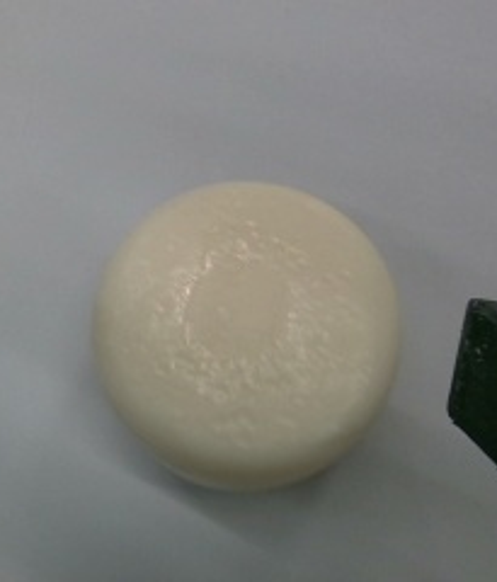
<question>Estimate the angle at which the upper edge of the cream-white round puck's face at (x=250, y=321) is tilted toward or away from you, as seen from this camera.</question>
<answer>15 degrees away</answer>
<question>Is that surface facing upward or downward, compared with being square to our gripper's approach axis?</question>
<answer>up</answer>
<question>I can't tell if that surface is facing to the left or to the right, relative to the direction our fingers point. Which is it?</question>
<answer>left</answer>
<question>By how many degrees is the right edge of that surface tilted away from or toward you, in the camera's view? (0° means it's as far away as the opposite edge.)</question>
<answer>1 degree away</answer>
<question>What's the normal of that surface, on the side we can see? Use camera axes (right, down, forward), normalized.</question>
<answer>(0.01, -0.31, -0.95)</answer>
